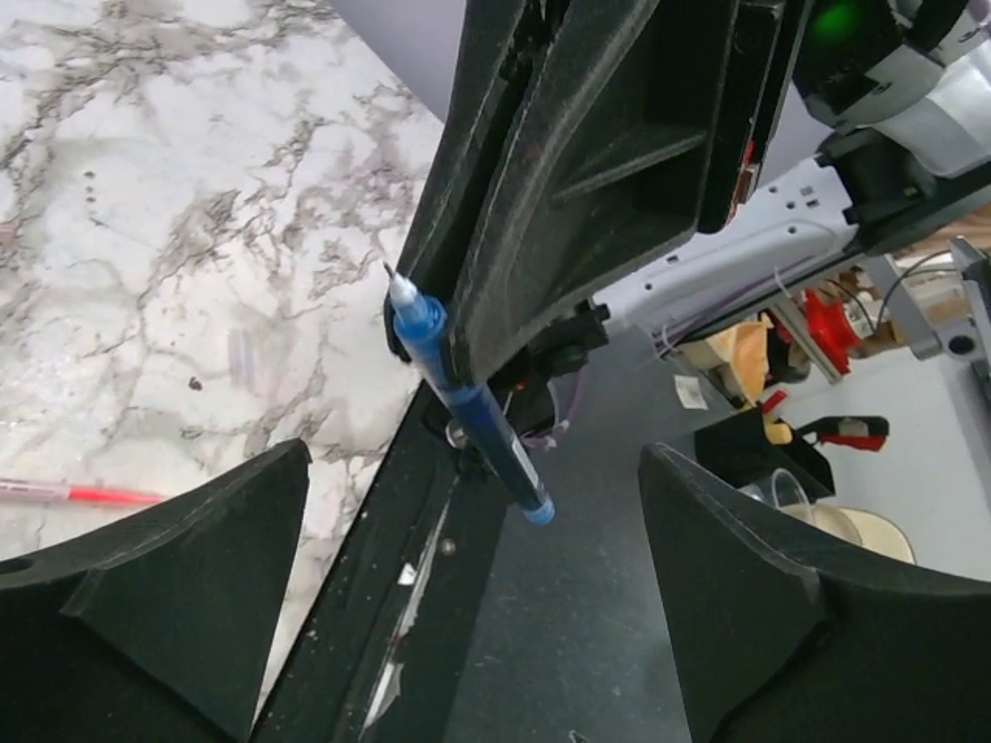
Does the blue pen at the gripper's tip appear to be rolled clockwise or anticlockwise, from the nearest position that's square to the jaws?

anticlockwise

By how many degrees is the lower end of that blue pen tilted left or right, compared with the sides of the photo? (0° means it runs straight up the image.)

right by 35°

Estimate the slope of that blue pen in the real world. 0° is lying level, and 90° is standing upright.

32°

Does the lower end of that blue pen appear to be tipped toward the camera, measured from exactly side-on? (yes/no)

no

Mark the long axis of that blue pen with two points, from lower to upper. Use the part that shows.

(x=551, y=520) and (x=377, y=272)

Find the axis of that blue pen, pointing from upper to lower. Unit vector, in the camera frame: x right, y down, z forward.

(0.28, 0.49, 0.83)

